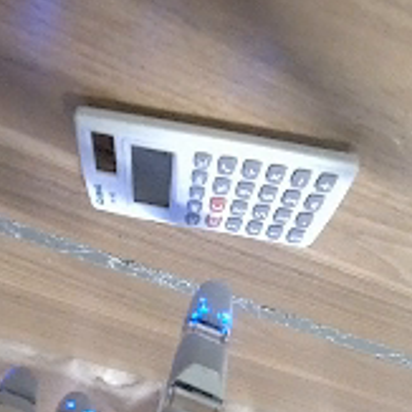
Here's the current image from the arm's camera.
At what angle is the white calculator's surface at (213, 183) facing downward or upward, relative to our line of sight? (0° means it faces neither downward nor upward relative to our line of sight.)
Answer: 58 degrees down
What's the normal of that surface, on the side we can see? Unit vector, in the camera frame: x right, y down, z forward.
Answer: x=-0.15, y=0.86, z=-0.49
